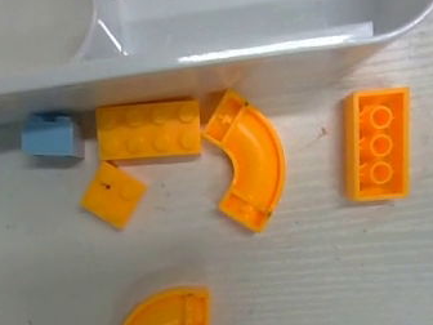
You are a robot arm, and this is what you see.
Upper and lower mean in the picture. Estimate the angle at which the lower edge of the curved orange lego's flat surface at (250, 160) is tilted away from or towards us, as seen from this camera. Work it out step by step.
Normal (right, down, forward): x=0.12, y=0.00, z=-0.99
Result: 0 deg.
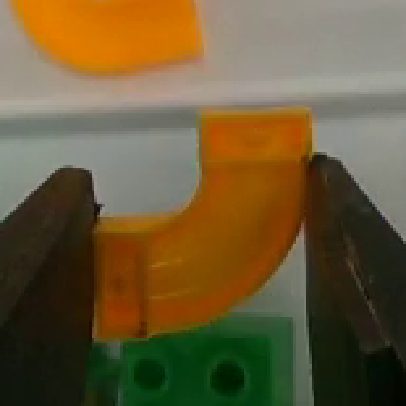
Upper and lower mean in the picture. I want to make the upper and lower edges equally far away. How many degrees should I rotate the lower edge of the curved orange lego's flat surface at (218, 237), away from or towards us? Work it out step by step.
Normal (right, down, forward): x=-0.01, y=0.14, z=-0.99
Result: Turn it towards us by 10 deg.
